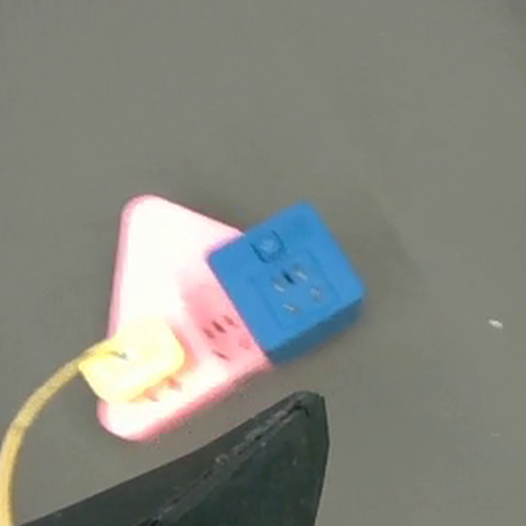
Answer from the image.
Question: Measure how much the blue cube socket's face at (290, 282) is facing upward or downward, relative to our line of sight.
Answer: 13° upward

